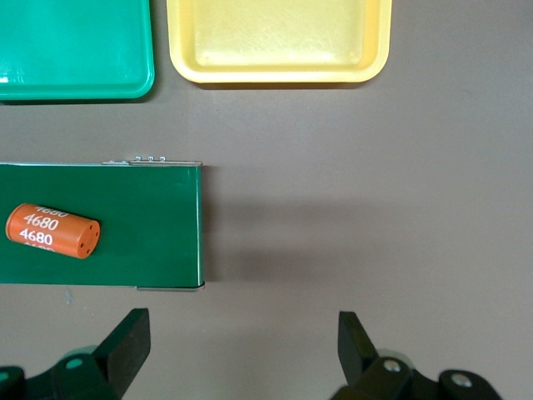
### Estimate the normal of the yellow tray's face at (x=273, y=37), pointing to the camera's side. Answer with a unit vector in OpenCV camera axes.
(-0.01, 0.18, -0.98)

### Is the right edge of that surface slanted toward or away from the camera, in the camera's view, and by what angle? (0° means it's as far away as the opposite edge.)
away by 1 degree

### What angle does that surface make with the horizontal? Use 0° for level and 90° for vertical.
0 degrees

